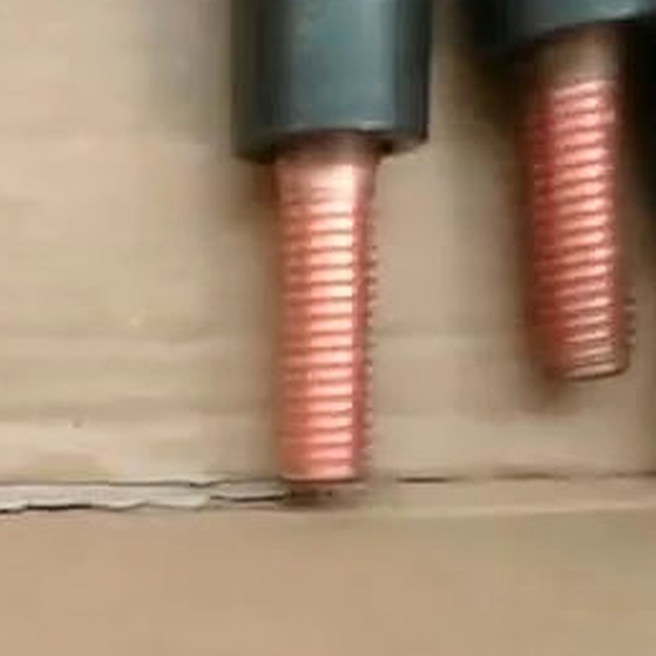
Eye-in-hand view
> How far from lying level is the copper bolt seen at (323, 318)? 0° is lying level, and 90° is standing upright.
0°
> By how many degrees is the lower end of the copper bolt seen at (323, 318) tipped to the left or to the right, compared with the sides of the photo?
1° to the left
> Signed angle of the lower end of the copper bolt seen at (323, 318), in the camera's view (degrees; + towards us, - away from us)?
1
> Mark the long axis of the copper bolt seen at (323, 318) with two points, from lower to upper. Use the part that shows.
(320, 492) and (327, 133)
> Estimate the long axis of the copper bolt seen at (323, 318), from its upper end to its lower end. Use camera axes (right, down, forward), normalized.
(0.00, 1.00, -0.01)
